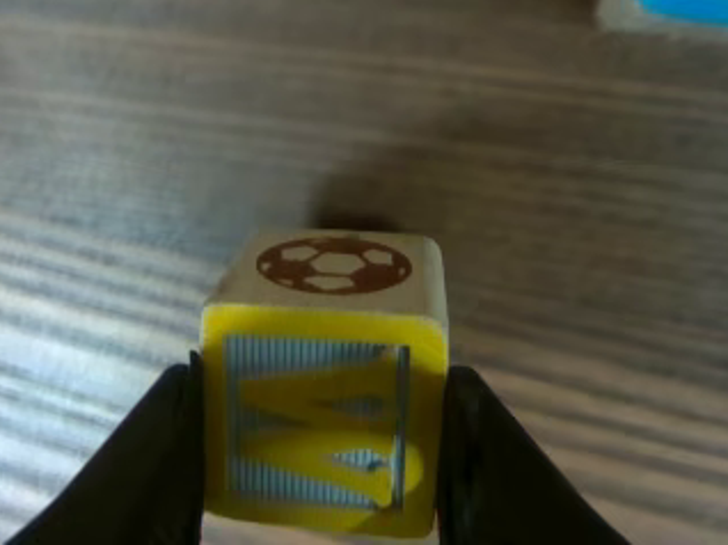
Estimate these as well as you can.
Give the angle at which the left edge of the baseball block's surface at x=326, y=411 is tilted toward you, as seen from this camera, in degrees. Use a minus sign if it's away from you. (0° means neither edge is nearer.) -7
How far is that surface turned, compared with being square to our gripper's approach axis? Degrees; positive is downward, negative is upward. -19
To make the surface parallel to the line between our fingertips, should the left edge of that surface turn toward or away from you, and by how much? Turn it 6 degrees toward me.
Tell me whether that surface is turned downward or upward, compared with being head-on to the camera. Downward.
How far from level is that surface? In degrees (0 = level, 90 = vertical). 7 degrees.
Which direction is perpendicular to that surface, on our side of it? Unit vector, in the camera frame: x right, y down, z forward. [-0.06, 0.27, -0.96]
